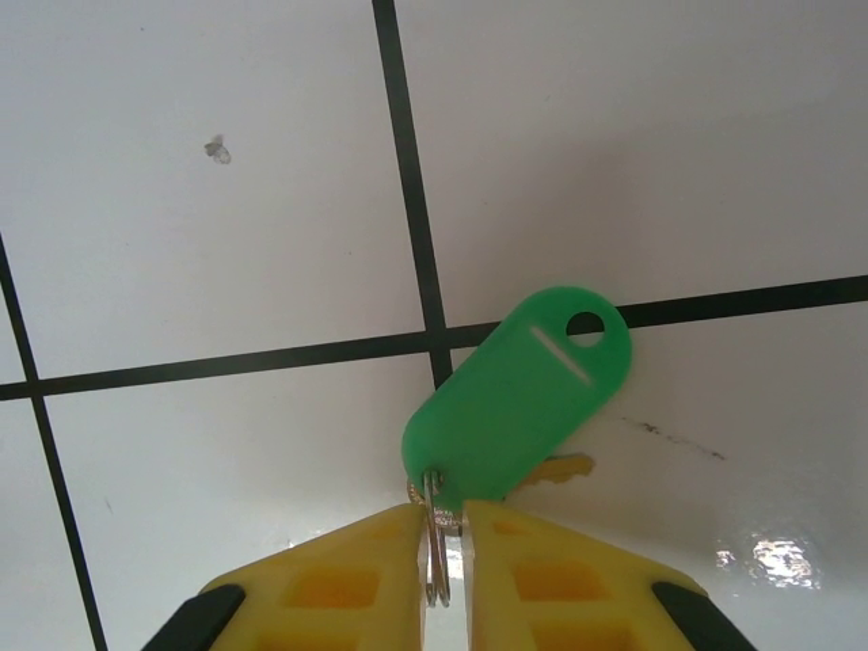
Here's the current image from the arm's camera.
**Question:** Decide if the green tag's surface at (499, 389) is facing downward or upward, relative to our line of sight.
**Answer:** Downward.

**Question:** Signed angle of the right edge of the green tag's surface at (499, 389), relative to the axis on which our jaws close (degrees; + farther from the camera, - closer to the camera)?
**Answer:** -12

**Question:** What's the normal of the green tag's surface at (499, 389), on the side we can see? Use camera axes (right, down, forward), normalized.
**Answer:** (-0.22, 0.09, -0.97)

